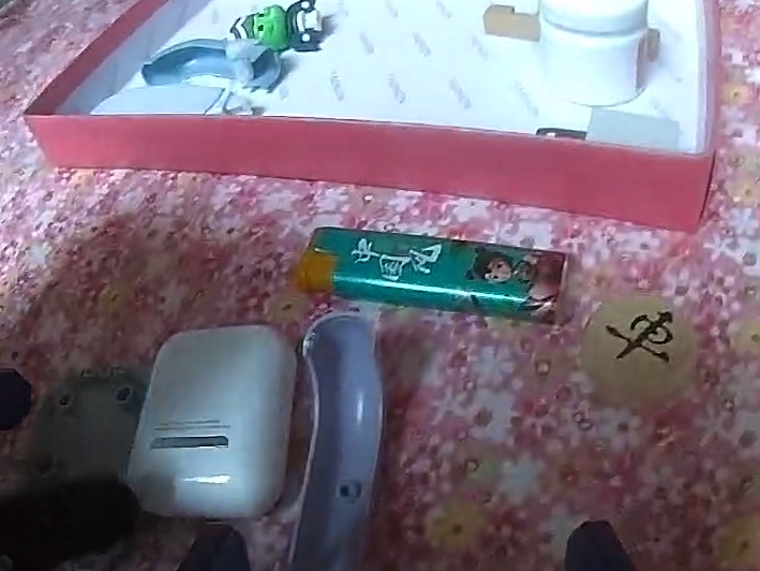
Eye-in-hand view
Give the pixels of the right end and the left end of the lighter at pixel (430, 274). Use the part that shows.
(562, 294) and (296, 257)
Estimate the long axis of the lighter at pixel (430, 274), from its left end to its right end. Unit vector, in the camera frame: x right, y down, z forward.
[0.94, 0.13, -0.33]
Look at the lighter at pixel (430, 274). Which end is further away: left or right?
The left end.
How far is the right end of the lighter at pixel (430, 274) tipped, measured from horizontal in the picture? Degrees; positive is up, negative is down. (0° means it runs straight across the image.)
-8
